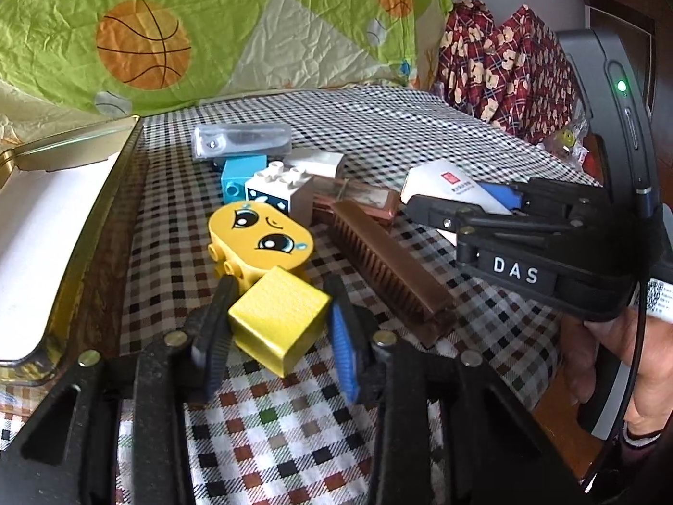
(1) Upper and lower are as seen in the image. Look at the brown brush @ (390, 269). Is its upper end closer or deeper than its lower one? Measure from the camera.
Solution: Deeper
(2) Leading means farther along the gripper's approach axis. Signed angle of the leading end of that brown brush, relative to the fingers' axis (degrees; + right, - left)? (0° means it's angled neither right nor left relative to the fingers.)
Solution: -23
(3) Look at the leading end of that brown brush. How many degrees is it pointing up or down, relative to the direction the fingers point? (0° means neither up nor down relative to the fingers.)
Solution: 17 deg up
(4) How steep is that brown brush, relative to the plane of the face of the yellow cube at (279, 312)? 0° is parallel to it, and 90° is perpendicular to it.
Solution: 8 deg
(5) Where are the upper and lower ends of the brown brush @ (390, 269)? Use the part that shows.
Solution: (330, 208) and (448, 332)
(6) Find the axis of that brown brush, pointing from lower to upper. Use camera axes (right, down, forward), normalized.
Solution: [-0.51, -0.61, 0.61]
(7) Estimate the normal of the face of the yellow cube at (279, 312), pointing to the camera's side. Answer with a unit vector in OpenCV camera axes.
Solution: [0.12, -0.63, -0.76]
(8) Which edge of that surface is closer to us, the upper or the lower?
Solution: Lower
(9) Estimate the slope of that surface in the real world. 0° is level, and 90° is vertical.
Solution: 9 deg
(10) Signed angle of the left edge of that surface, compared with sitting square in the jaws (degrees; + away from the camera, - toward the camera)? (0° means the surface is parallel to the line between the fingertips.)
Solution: 2
